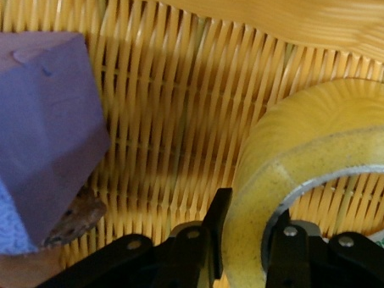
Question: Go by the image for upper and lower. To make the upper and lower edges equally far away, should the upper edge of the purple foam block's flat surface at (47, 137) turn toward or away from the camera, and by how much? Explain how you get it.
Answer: Normal (right, down, forward): (0.97, -0.03, -0.25)
Result: turn it toward the camera by 1°

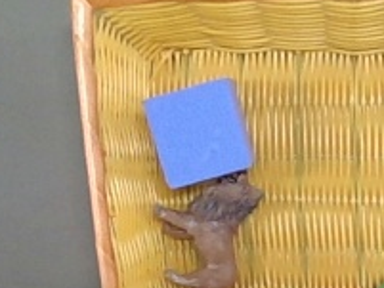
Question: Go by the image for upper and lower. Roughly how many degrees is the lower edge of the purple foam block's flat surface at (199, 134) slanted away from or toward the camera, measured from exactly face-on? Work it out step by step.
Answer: Normal (right, down, forward): (-0.08, -0.05, -1.00)
Result: toward by 3°

